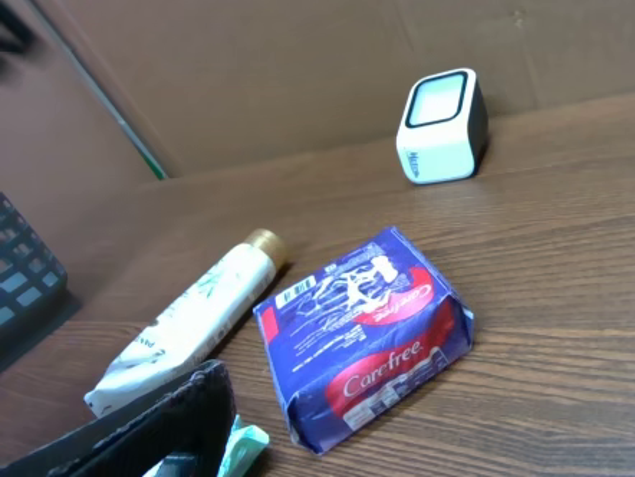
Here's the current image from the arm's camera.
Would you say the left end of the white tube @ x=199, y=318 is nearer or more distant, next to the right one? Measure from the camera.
nearer
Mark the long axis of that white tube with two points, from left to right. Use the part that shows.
x=97, y=416 and x=280, y=240
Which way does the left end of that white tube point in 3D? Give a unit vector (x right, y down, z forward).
(-0.55, 0.60, -0.58)
